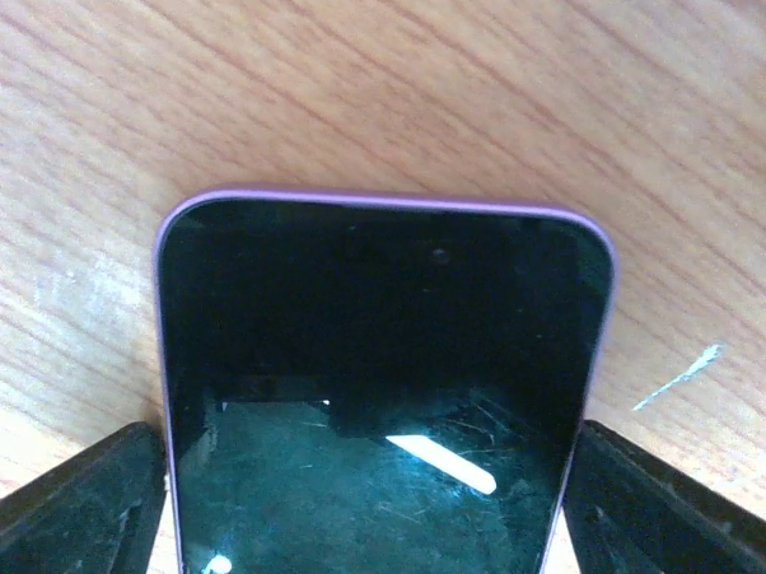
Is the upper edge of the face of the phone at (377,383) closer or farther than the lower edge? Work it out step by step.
Normal (right, down, forward): (0.08, 0.35, -0.93)
Result: Closer.
